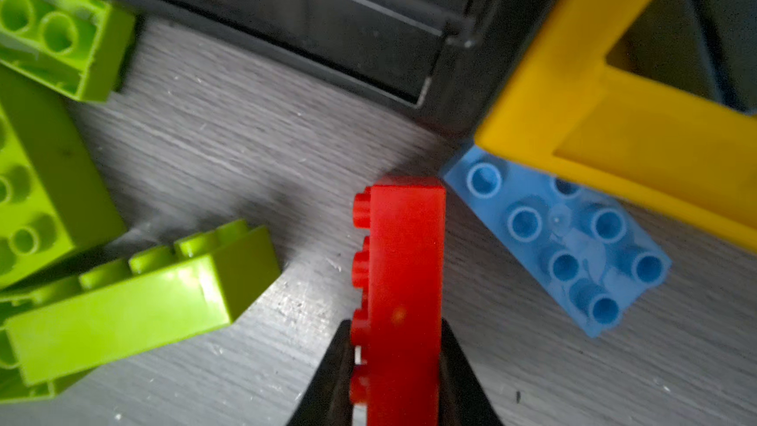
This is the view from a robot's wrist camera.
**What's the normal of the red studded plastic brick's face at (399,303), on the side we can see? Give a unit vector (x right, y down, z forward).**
x=-0.06, y=0.17, z=-0.98

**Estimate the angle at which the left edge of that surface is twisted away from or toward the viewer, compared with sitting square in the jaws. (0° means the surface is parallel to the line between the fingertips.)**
1 degree away from the viewer

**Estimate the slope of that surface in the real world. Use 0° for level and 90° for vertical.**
3 degrees

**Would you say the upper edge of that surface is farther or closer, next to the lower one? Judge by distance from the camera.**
closer

